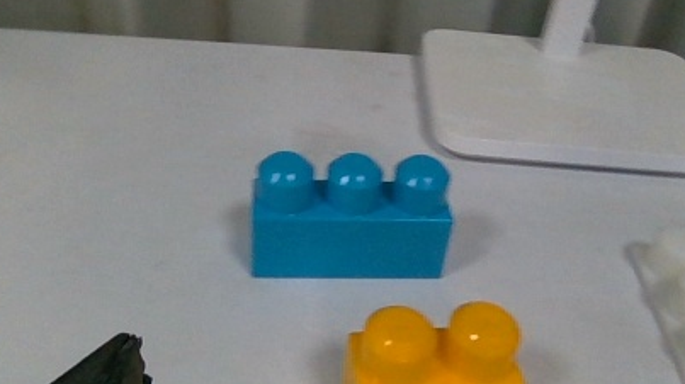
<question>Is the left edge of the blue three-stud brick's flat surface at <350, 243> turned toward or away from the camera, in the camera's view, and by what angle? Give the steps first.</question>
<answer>Normal (right, down, forward): (0.06, 0.61, -0.79)
Result: Toward by 5 deg.</answer>
